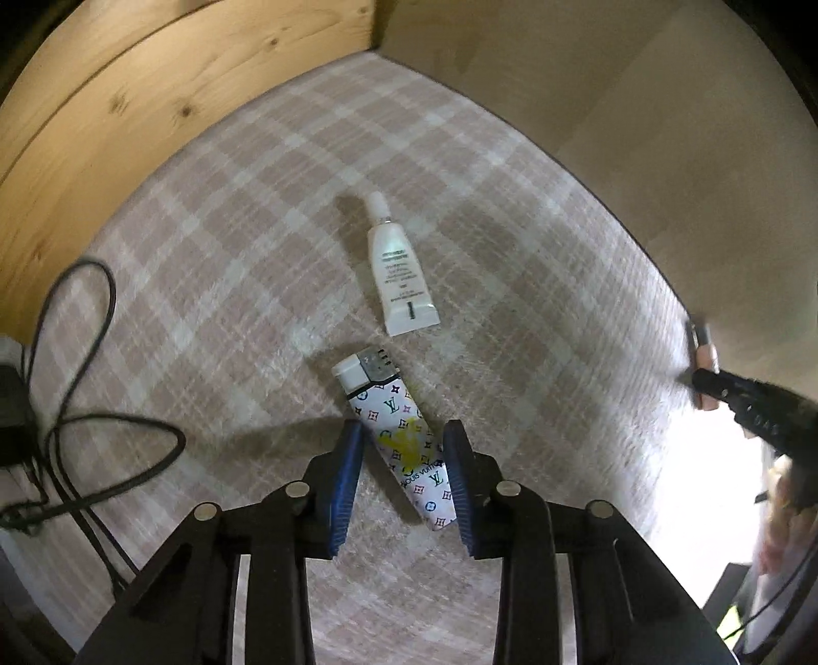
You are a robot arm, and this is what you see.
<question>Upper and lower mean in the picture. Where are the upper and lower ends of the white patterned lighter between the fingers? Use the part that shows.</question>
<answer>357,352 and 451,522</answer>
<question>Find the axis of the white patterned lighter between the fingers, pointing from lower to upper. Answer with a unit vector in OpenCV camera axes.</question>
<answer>(-0.47, -0.87, 0.15)</answer>
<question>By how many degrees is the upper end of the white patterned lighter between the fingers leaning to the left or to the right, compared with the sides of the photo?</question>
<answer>29 degrees left.</answer>
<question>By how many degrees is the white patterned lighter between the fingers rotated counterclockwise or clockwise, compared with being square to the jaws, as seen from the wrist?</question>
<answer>31 degrees CCW.</answer>
